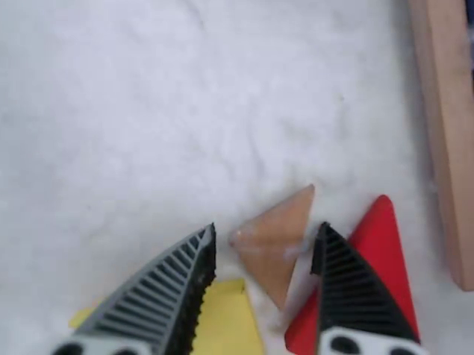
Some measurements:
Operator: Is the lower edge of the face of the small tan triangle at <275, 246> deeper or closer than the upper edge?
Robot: deeper
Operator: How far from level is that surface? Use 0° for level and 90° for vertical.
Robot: 1°
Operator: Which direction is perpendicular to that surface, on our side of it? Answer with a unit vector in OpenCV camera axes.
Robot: [-0.05, 0.29, -0.96]
